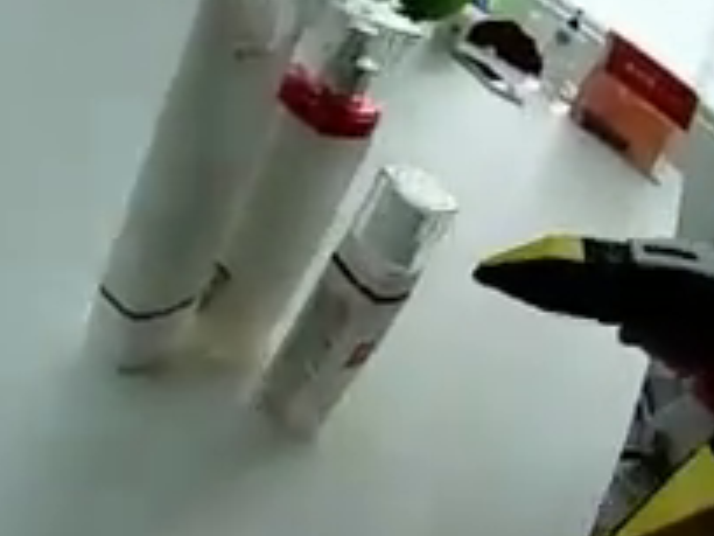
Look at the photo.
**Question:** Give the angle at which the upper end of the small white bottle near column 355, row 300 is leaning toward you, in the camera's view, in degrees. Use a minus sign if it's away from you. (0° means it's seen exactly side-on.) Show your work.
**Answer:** Ends: upper column 425, row 174; lower column 278, row 423
Axis, lower to upper (right, down, forward): [0.47, -0.78, -0.41]
Result: 27

